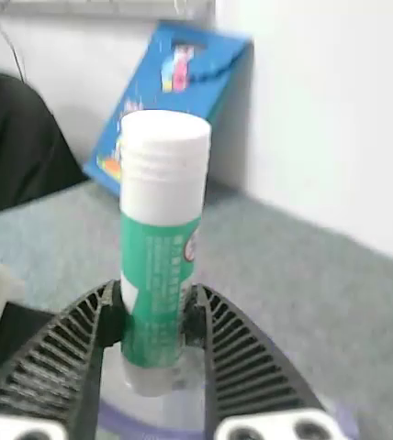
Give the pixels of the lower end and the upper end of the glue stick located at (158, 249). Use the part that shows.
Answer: (150, 395) and (165, 110)
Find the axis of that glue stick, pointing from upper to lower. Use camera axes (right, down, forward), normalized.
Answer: [-0.09, 0.88, 0.47]
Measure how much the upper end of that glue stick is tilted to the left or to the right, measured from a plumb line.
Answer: 8 deg to the right
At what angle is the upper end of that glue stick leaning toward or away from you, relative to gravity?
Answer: 3 deg away from me
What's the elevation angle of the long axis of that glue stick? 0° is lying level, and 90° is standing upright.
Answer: 82 deg
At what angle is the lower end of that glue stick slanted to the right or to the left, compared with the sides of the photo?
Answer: 3 deg to the left
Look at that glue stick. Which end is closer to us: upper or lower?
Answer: the upper end
